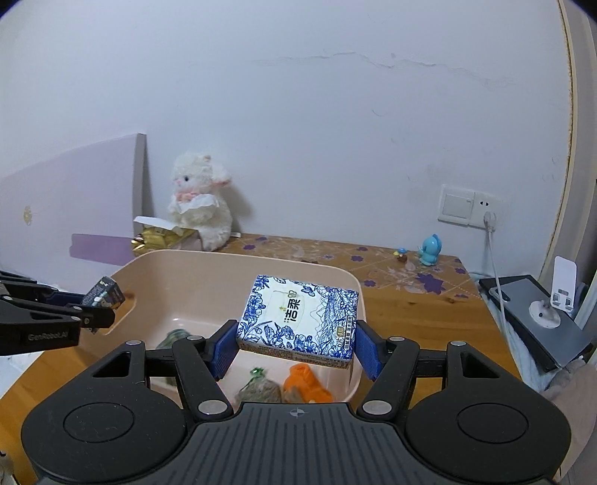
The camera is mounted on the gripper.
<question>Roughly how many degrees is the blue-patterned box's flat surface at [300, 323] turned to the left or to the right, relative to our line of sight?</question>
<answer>0 deg</answer>
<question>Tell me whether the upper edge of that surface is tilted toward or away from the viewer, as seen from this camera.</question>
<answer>away from the viewer</answer>
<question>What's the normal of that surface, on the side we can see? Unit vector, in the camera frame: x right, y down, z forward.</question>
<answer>x=-0.01, y=-0.69, z=-0.72</answer>
